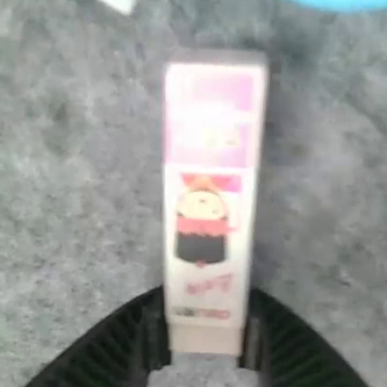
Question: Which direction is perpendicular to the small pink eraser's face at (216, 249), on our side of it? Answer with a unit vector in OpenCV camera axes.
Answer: [-0.10, 0.50, -0.86]

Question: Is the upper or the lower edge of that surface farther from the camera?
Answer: lower

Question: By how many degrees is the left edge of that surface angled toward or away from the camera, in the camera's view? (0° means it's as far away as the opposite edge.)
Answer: away by 4 degrees

